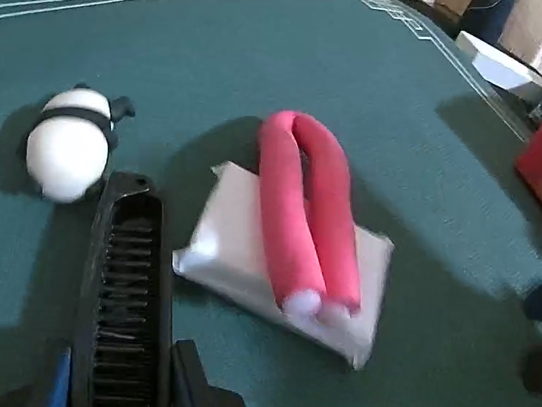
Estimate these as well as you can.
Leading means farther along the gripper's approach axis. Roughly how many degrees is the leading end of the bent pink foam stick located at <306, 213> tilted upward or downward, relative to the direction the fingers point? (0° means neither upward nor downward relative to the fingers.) 32° up
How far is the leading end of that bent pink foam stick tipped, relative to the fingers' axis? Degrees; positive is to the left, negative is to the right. -17
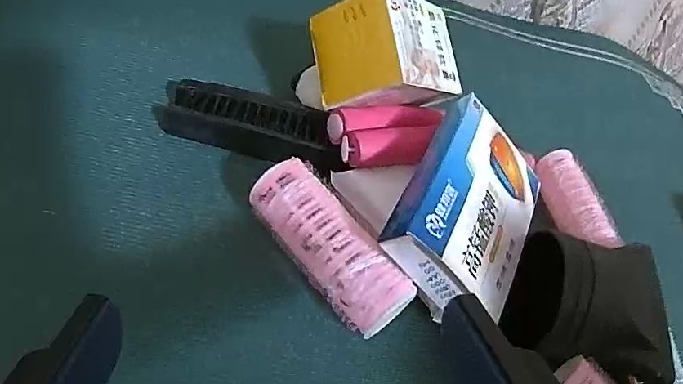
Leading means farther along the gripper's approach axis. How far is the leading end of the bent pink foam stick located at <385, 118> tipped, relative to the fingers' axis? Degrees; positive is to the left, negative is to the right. -70
